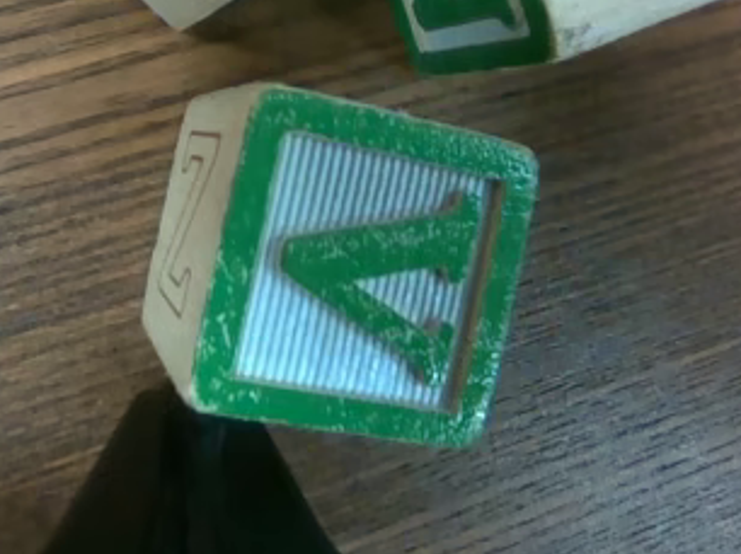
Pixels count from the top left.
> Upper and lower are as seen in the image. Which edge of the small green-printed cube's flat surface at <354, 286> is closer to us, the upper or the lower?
The upper edge
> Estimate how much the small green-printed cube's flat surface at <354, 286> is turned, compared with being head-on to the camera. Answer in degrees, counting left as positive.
-21
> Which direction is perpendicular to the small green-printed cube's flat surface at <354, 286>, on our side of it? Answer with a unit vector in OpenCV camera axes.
[0.36, 0.22, -0.90]
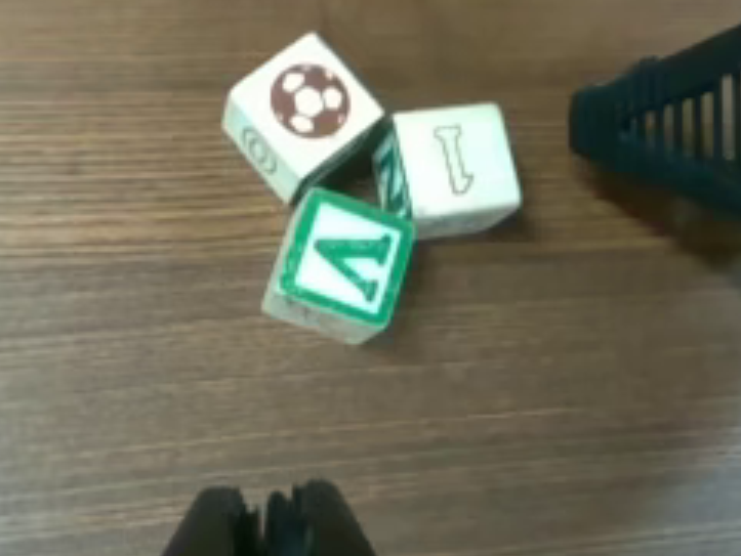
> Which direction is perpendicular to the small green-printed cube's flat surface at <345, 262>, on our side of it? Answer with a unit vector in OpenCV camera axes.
[0.22, -0.19, -0.96]
